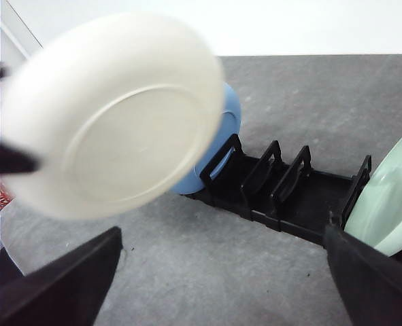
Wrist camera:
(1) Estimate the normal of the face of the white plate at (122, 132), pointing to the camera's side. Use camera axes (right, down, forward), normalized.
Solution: [0.57, 0.55, -0.61]
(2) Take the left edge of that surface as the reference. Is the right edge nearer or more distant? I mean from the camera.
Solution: more distant
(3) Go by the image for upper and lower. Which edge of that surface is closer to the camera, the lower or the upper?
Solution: the upper edge
